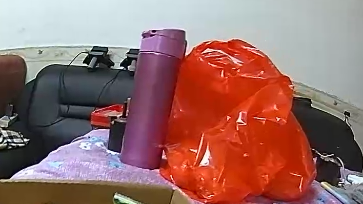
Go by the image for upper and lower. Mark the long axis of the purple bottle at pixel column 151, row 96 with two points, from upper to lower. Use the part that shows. column 162, row 25 and column 140, row 168
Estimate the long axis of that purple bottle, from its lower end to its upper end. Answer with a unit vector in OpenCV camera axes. (0.18, -0.98, 0.05)
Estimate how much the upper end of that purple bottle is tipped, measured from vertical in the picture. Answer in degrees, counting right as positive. 9
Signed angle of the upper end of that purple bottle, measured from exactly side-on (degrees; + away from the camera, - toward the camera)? 3
